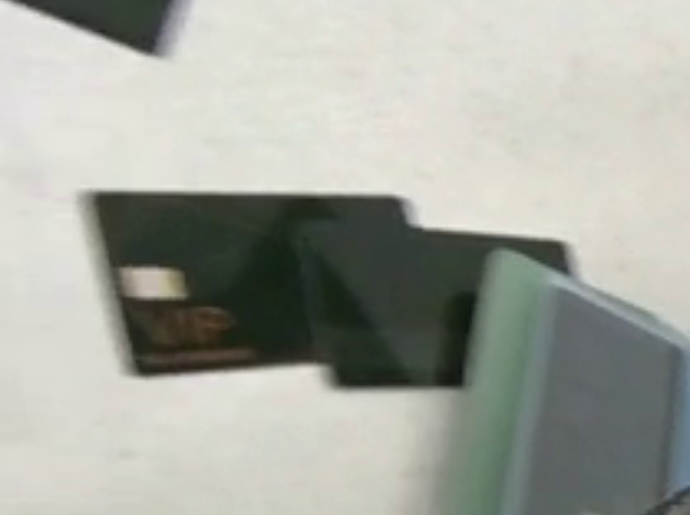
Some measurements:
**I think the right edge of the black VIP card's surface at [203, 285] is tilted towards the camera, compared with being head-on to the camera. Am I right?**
no

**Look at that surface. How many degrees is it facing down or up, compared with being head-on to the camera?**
27 deg up

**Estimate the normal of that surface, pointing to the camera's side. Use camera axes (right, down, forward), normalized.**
x=0.34, y=-0.45, z=-0.82

